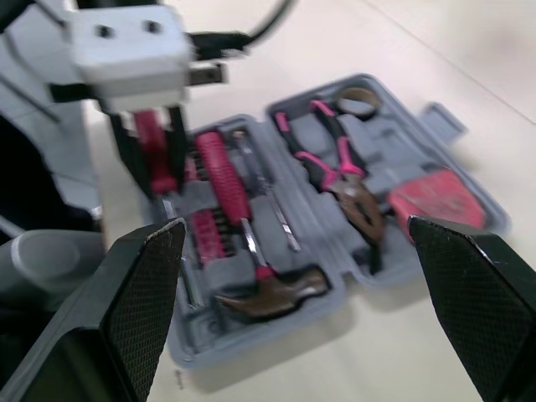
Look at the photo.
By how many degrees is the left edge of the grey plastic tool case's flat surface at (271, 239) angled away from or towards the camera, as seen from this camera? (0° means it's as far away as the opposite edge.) 6° away
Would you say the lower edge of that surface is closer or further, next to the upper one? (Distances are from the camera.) closer
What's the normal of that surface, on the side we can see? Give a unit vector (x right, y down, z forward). [-0.10, -0.57, -0.82]
